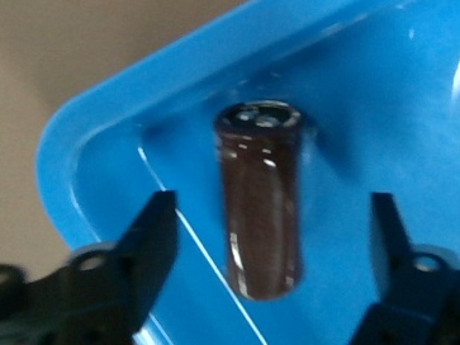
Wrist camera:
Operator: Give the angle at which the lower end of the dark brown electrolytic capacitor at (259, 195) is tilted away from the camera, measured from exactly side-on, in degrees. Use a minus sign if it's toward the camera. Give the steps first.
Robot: Ends: lower (266, 299); upper (253, 101)
Axis, upper to lower (right, down, forward): (0.09, 0.90, 0.43)
Result: 29
